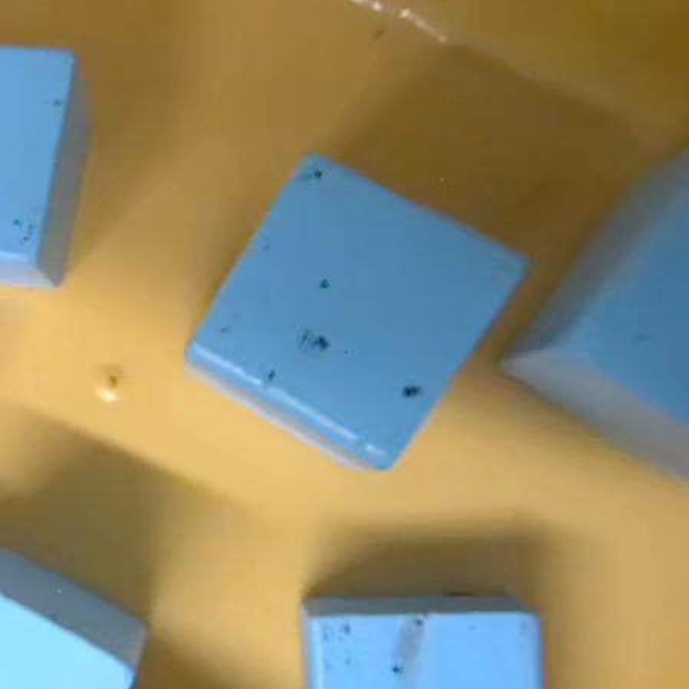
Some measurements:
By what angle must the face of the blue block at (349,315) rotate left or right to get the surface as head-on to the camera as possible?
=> Turn it 7 degrees left.
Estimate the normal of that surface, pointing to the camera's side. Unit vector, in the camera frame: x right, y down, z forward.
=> [0.12, -0.08, -0.99]
